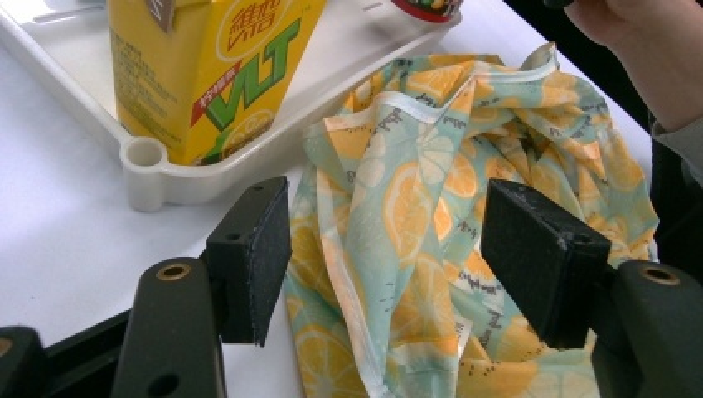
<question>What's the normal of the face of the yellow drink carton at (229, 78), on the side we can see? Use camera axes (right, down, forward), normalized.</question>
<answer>(0.74, 0.68, -0.03)</answer>
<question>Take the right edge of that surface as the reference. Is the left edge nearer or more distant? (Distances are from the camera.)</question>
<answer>nearer</answer>
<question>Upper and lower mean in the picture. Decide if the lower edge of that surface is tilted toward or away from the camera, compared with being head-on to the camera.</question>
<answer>away from the camera</answer>
